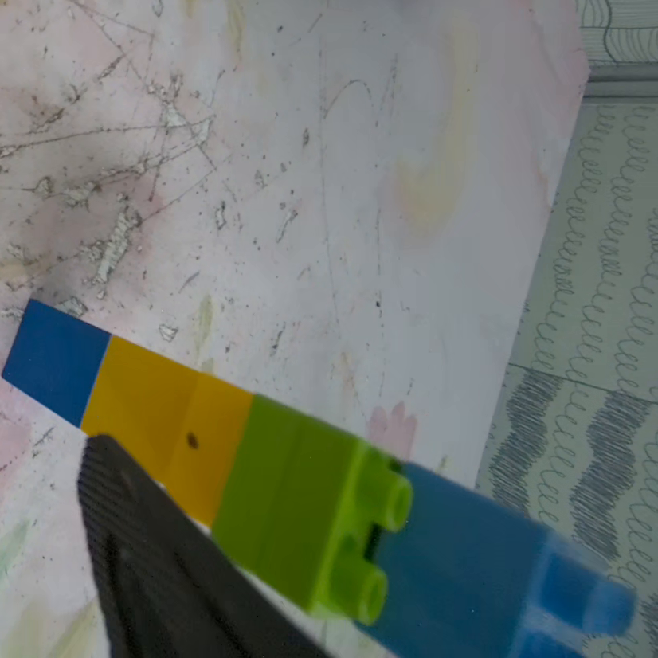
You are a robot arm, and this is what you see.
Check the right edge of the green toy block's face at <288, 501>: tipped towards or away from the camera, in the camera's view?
Towards the camera.
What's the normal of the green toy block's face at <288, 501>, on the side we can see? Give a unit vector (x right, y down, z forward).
x=-0.38, y=-0.25, z=-0.89
